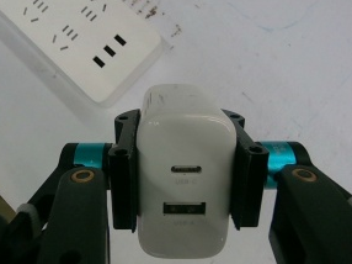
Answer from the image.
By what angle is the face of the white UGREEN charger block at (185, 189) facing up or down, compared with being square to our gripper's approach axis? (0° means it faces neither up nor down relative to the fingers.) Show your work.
Normal (right, down, forward): (0.09, 0.34, -0.94)
Fingers: (-0.10, -0.36, 0.93)
Result: Up by 2 degrees.

